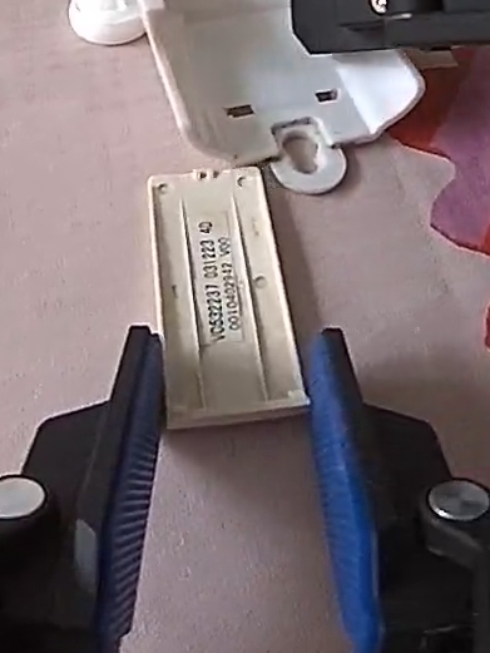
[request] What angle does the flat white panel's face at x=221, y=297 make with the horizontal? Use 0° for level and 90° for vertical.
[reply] 1 degree.
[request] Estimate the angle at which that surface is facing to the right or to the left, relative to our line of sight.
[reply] Right by 1 degree.
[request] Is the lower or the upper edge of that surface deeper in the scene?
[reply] Upper.
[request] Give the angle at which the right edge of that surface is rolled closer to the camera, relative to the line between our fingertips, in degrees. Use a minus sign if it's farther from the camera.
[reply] -1
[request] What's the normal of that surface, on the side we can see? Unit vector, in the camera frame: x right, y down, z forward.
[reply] x=0.04, y=-0.49, z=-0.87
